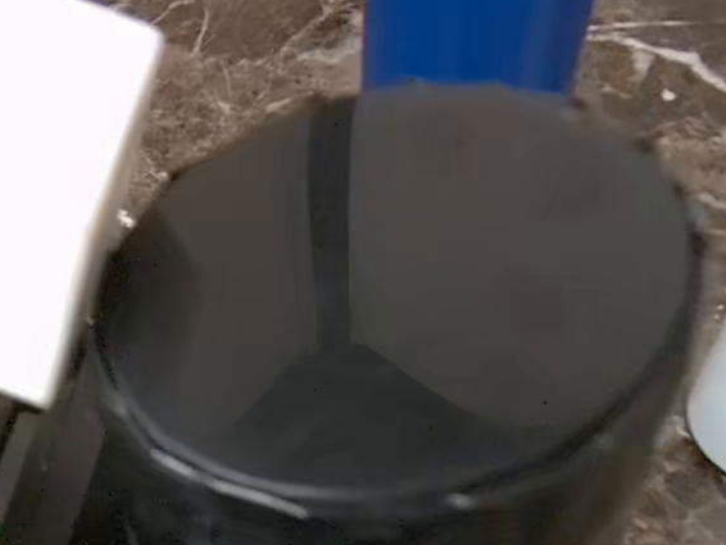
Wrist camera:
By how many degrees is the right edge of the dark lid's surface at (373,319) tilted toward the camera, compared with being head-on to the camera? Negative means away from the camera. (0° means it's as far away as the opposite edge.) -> -1
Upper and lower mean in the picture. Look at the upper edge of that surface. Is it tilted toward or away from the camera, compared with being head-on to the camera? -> Away
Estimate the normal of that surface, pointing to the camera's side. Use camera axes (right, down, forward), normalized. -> x=-0.01, y=-0.74, z=-0.67
